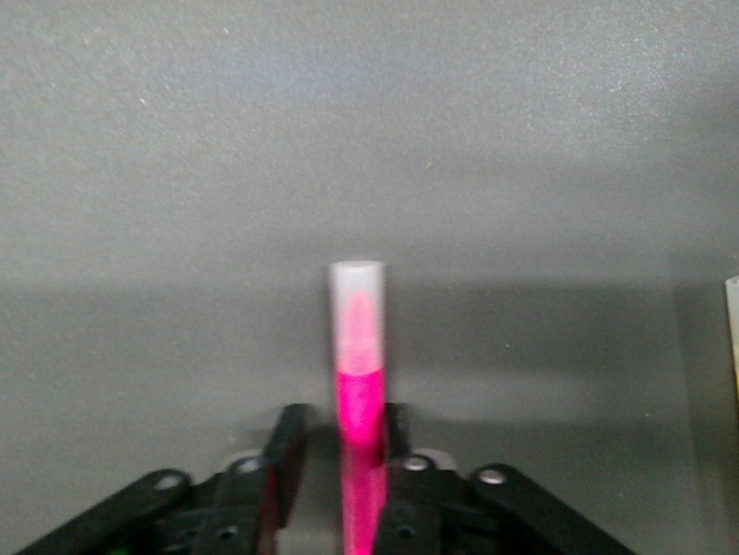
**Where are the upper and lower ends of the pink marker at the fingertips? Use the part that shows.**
[354, 262] and [365, 554]

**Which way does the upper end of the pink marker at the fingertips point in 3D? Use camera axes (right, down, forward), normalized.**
x=-0.03, y=-0.99, z=-0.11

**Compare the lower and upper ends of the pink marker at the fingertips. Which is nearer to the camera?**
upper

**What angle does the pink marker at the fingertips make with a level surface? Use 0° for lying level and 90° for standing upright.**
4°

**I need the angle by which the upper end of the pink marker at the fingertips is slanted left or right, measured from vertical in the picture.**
left by 2°

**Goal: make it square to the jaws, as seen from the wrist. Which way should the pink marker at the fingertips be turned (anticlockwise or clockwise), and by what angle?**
turn it clockwise by 1°

